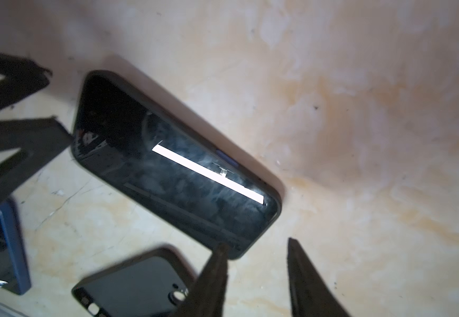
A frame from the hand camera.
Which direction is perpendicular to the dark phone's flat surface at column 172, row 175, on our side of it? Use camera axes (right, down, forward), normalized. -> x=-0.25, y=0.36, z=-0.90
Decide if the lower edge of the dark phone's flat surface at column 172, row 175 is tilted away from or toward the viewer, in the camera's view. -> away from the viewer
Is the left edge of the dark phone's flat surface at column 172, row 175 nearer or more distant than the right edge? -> more distant
